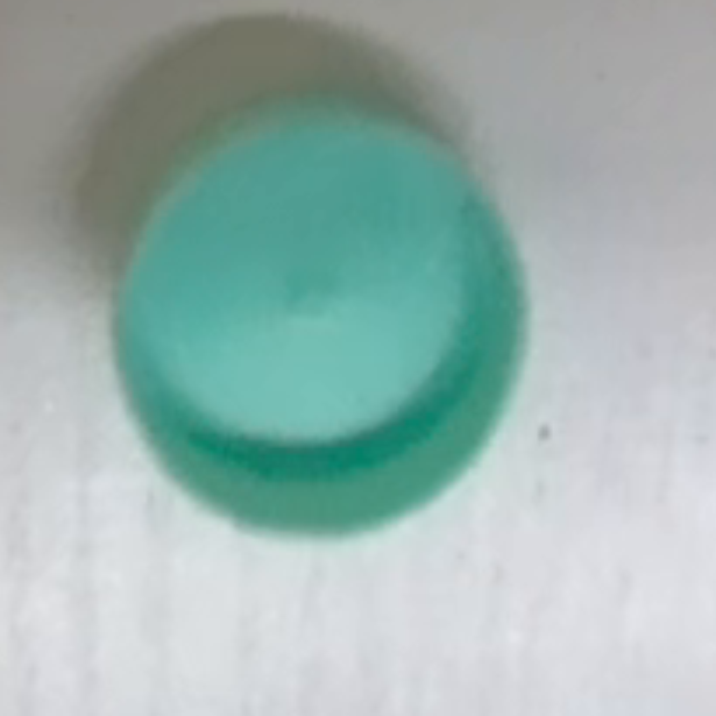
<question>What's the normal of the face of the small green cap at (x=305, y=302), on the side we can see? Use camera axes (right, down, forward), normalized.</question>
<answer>(0.09, 0.37, -0.93)</answer>
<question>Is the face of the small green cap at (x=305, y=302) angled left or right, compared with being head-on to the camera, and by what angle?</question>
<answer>4° right</answer>
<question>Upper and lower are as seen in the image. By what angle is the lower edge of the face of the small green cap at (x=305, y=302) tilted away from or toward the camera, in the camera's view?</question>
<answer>20° away from the camera</answer>
